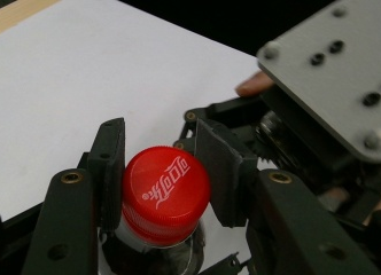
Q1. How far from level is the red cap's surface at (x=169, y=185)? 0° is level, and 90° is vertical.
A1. 2 degrees

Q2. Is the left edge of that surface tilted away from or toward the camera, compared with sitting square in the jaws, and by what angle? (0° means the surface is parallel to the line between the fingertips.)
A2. Toward the camera by 5 degrees

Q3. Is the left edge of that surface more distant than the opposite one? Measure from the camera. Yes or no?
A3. No

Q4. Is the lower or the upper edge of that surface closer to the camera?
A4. The lower edge

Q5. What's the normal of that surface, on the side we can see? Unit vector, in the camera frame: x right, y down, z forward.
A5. x=0.24, y=-0.56, z=-0.79

